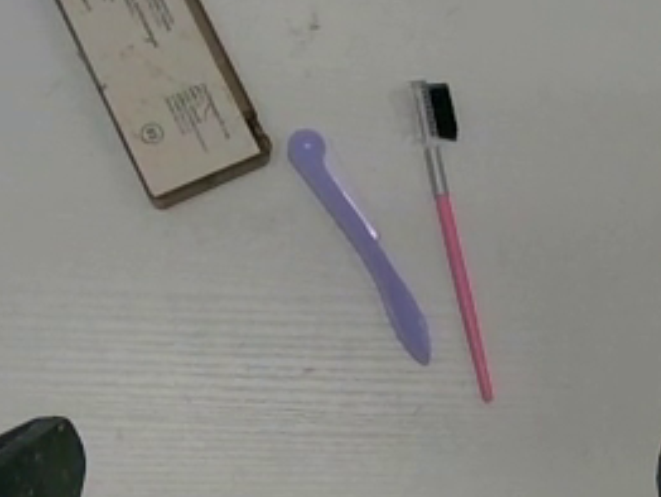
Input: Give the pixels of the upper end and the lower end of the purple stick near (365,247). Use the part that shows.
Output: (295,132) and (434,360)
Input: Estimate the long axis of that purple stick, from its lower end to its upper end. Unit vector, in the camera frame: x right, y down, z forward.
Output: [-0.51, -0.84, 0.20]
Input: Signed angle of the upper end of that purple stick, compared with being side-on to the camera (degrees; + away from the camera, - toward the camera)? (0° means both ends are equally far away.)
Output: 10
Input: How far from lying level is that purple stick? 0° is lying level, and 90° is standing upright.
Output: 1 degree
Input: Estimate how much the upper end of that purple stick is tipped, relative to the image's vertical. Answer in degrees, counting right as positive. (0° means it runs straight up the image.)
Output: -31
